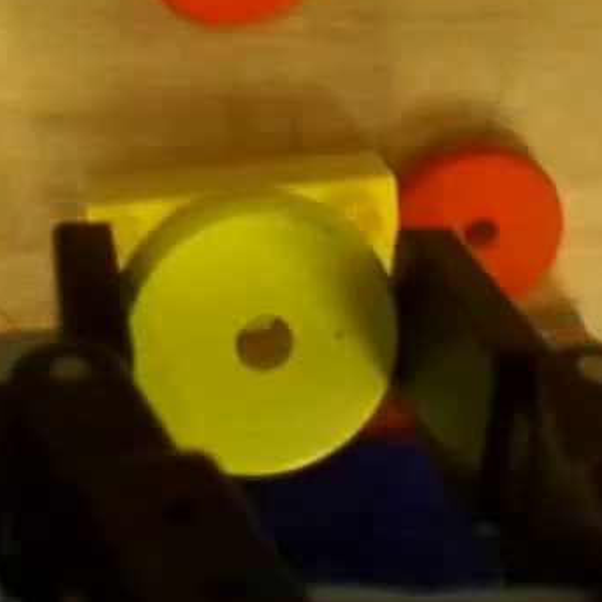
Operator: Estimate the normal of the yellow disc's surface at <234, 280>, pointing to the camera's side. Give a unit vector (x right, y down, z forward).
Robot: (0.20, 0.29, -0.94)
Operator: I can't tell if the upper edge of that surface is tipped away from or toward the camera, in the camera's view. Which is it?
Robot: Toward the camera
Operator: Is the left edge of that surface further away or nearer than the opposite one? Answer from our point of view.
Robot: Nearer
